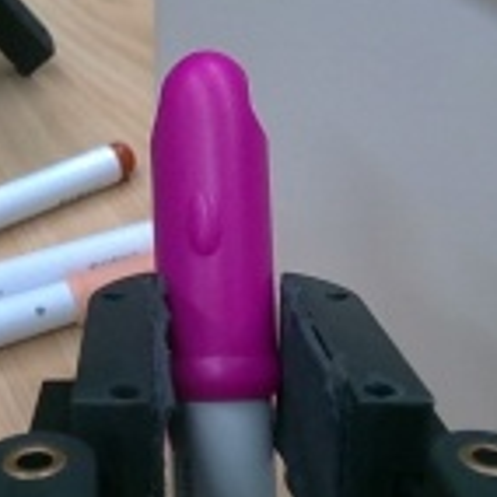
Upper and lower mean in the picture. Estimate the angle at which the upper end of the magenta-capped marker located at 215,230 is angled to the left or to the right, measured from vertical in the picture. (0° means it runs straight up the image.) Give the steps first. Ends: upper 204,53; lower 225,402
Result: To the left by 3°.
